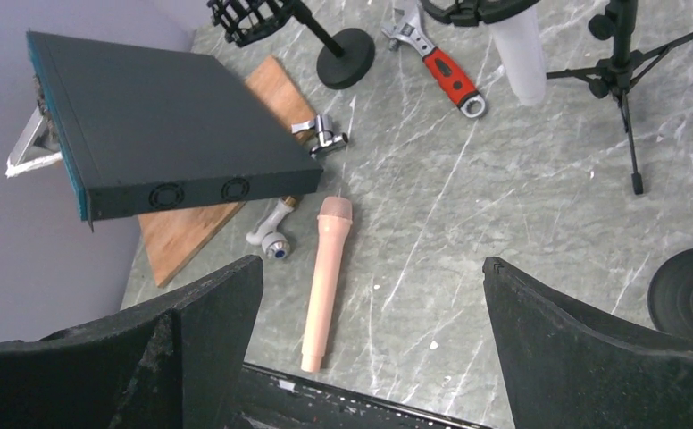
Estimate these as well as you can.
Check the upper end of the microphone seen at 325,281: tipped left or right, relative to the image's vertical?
right

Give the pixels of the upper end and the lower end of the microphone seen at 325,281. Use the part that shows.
339,197 and 309,372

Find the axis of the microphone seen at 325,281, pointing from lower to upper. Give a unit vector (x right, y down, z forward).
x=0.17, y=-0.98, z=0.09

